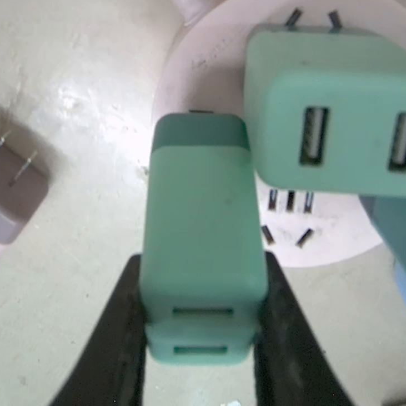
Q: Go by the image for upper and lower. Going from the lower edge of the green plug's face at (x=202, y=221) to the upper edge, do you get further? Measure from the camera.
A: Yep.
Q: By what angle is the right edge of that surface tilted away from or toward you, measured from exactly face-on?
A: 0 deg.
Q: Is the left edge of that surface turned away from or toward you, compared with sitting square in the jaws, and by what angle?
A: Away from me by 1 deg.
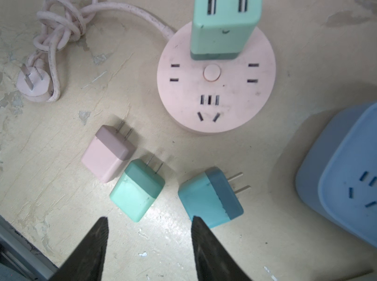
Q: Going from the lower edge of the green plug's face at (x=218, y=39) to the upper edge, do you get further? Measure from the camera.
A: Nope.
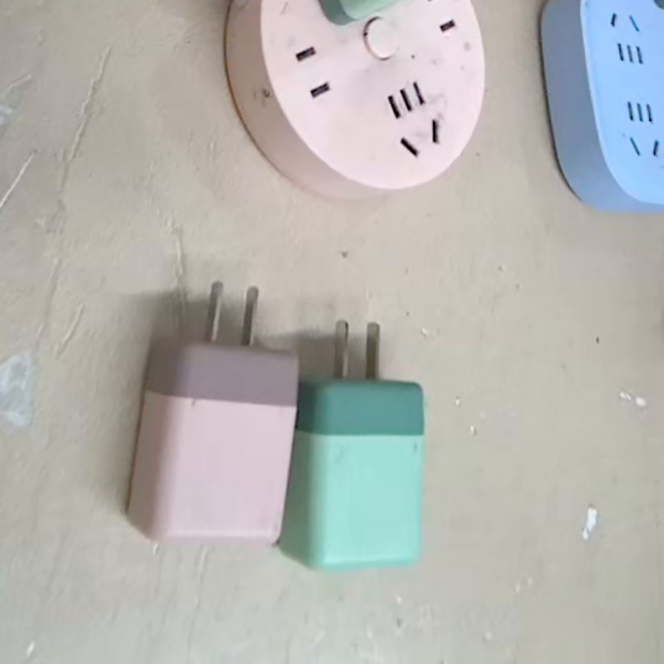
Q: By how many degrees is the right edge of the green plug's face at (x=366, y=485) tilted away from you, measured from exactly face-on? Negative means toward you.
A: 33
